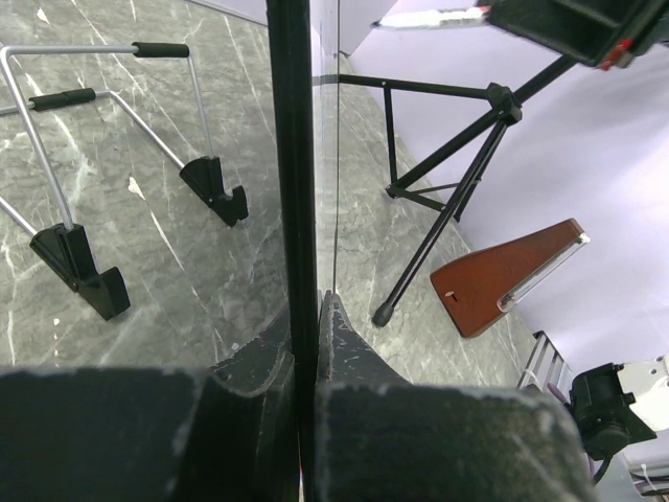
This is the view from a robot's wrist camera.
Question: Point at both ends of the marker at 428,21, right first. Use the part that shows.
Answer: 488,18 and 371,23

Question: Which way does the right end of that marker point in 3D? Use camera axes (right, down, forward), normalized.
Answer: (0.98, -0.14, 0.16)

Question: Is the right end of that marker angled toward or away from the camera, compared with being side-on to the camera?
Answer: Away from the camera.

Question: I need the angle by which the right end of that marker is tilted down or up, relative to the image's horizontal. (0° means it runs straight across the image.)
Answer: Up by 3 degrees.

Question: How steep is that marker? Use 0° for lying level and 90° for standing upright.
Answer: 37 degrees.

